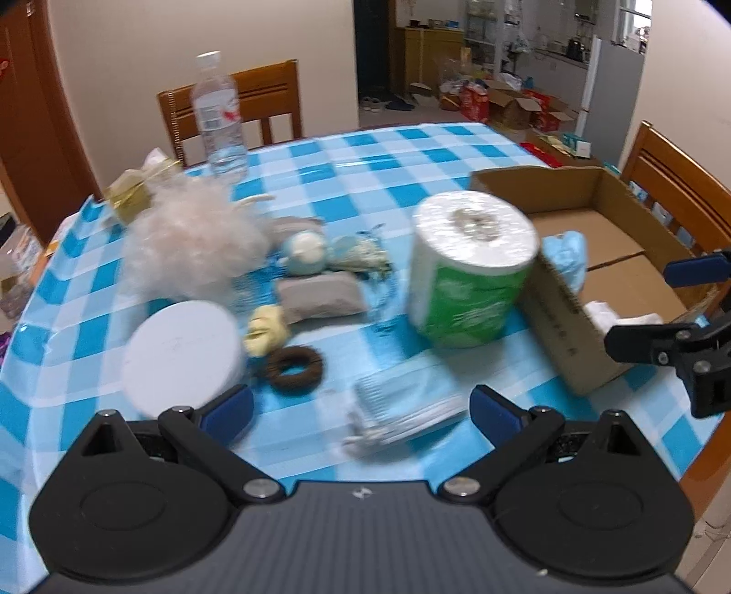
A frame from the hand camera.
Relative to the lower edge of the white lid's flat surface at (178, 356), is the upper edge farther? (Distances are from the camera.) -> yes
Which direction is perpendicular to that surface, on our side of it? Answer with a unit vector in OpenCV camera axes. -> (-0.01, -0.67, -0.74)
